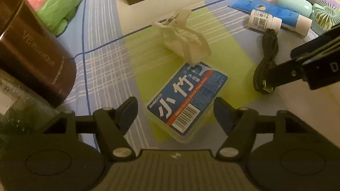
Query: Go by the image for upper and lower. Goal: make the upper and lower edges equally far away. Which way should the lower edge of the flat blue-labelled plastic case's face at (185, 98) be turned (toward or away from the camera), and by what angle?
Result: turn it away from the camera by 22°
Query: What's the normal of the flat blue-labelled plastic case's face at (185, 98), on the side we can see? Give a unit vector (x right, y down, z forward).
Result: [-0.14, -0.40, -0.91]
